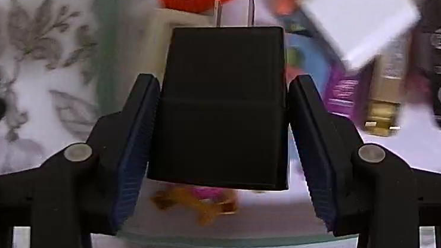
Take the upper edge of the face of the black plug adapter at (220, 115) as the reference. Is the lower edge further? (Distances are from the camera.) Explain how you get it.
Normal (right, down, forward): (-0.11, -0.23, -0.97)
Result: no
